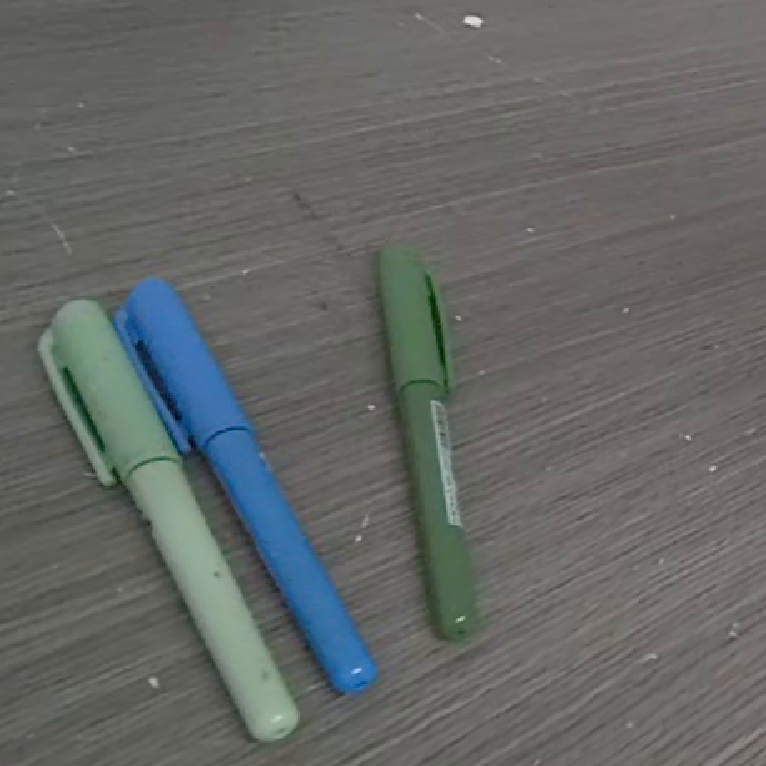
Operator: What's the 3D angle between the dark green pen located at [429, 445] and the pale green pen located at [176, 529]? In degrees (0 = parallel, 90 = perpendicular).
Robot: 19°
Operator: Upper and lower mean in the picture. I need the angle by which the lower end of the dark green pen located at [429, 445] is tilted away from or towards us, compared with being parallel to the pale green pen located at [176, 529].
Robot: towards by 3°
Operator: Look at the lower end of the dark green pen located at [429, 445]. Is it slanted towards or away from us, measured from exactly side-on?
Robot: towards
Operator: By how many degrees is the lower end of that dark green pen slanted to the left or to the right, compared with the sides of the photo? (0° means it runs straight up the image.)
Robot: right by 8°
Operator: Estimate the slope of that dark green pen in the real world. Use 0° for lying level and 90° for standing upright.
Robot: 2°
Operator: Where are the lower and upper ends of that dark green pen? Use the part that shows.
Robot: [457, 641] and [402, 245]
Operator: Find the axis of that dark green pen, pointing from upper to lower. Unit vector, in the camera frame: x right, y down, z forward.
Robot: [0.07, 0.75, -0.66]
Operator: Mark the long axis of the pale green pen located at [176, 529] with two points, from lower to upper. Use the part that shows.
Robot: [285, 737] and [58, 304]
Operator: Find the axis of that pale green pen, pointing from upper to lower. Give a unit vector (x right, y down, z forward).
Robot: [0.39, 0.68, -0.62]
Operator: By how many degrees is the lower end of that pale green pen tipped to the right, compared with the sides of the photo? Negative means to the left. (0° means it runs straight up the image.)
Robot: 28
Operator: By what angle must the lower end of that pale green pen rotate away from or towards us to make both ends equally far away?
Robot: turn it away from us by 38°
